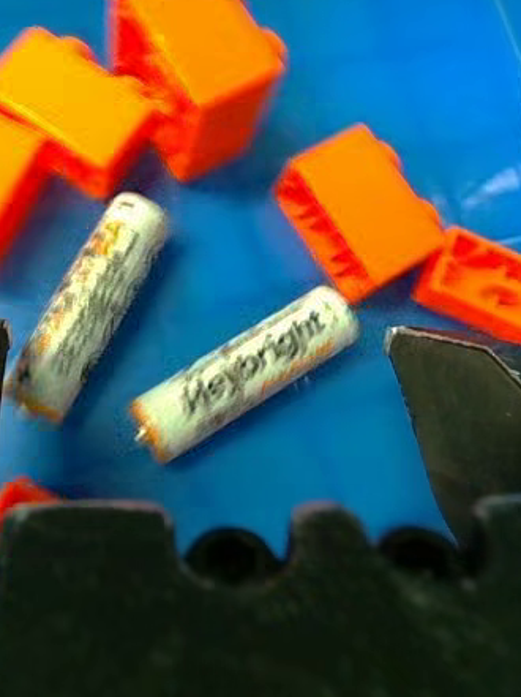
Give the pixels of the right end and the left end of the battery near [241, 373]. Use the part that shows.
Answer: [348, 305] and [138, 440]
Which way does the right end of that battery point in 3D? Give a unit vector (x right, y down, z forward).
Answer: (0.79, -0.51, 0.33)
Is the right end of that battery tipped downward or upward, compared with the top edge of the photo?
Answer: Upward
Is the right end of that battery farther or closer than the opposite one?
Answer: Farther
